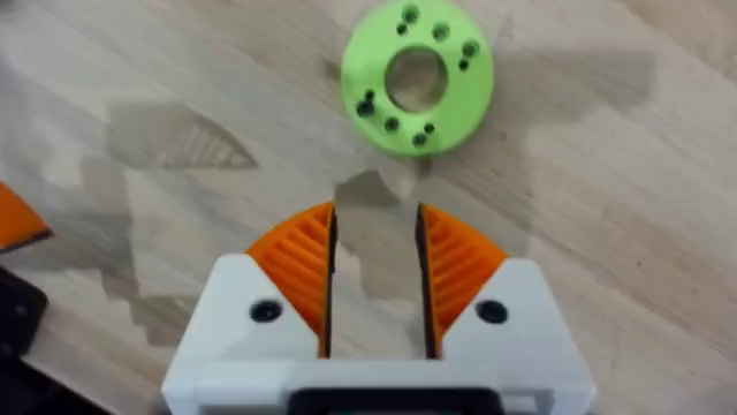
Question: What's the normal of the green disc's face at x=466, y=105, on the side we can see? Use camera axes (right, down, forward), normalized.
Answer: [-0.09, 0.27, -0.96]

